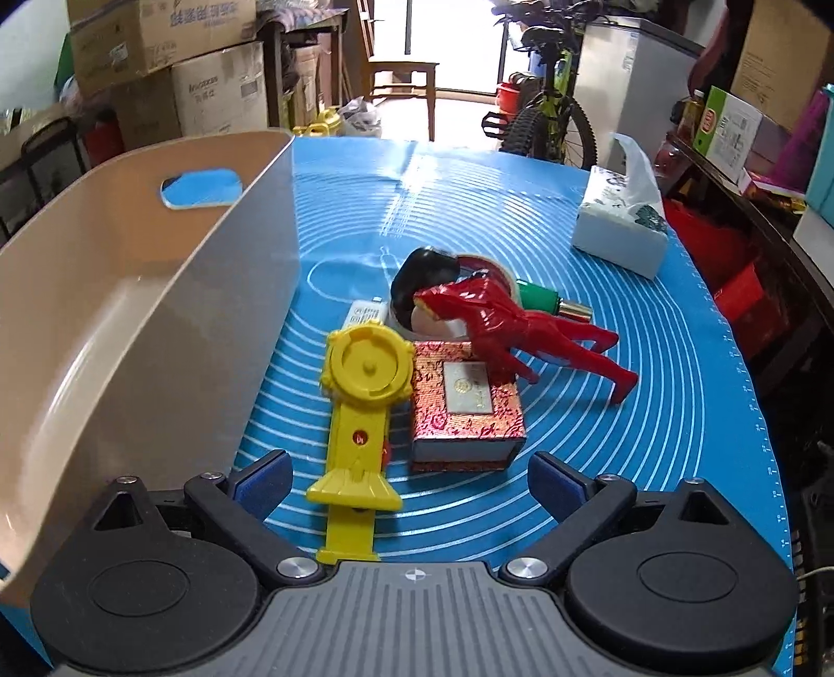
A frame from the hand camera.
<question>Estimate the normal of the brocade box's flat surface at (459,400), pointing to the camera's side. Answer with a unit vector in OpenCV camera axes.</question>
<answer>[0.02, -0.64, -0.77]</answer>
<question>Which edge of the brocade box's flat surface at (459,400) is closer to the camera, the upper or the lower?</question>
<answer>The lower edge</answer>
